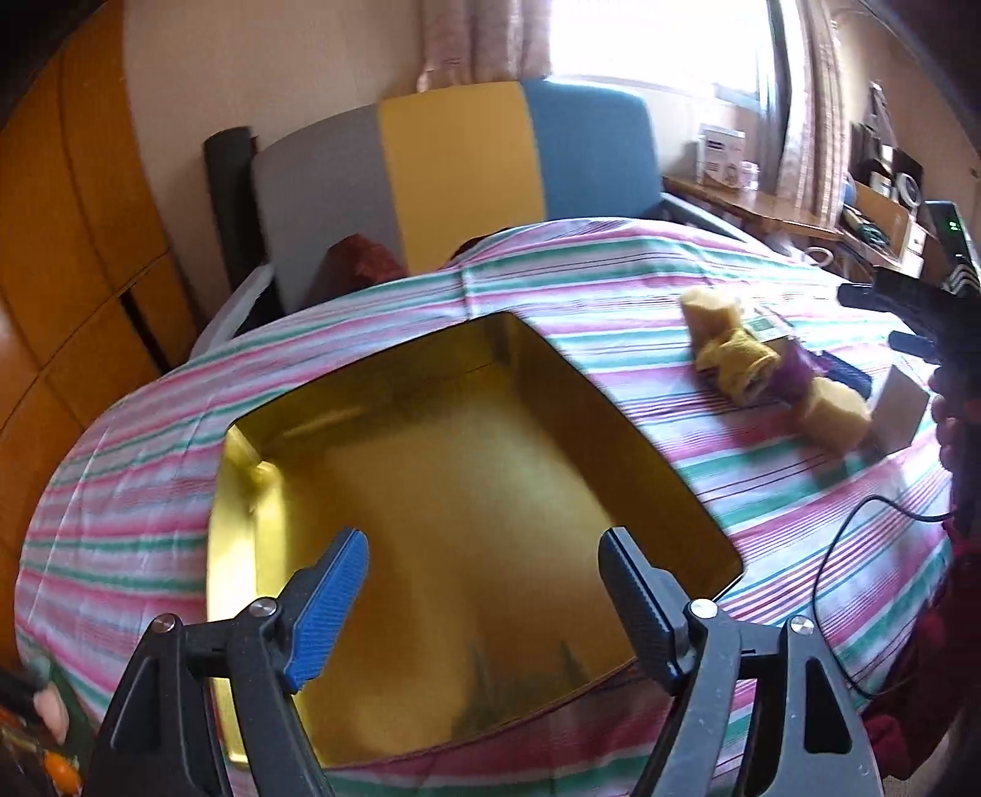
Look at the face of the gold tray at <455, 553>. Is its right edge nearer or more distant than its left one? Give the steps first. Normal (right, down, forward): x=-0.12, y=-0.73, z=-0.67
Result: nearer
